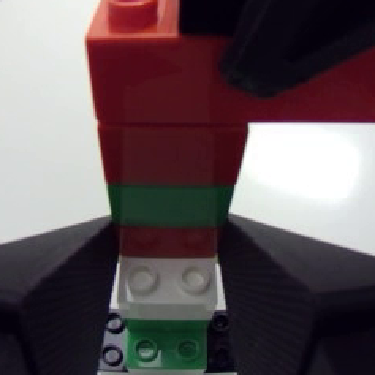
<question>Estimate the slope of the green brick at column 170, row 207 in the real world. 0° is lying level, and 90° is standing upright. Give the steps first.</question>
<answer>Ends: right column 233, row 208; left column 107, row 205
Axis, left to right (right, down, forward): [0.99, 0.02, 0.12]
Up: [-0.16, -0.44, -0.88]
Result: 16 degrees</answer>
